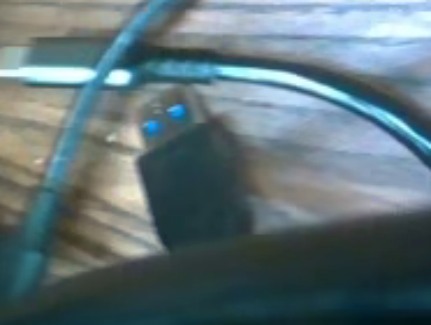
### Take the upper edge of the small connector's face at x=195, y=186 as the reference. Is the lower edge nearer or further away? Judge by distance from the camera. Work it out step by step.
Normal (right, down, forward): (-0.28, 0.12, -0.95)
Result: Further away

